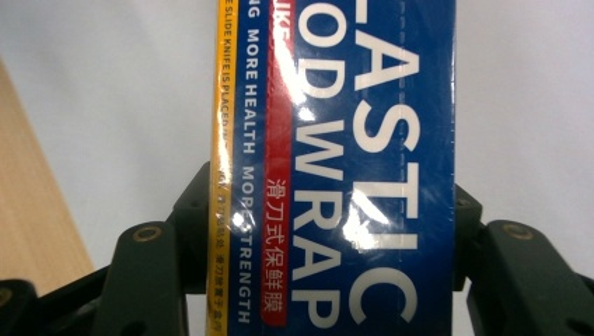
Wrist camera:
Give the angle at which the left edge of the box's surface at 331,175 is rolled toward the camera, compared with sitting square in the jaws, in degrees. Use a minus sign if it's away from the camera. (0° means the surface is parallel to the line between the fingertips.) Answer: -2
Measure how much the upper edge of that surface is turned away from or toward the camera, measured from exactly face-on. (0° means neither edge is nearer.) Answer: 0 degrees.
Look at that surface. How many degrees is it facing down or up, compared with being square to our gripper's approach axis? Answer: Up by 19 degrees.
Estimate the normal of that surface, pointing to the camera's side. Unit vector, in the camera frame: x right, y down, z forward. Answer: (-0.02, -0.02, -1.00)
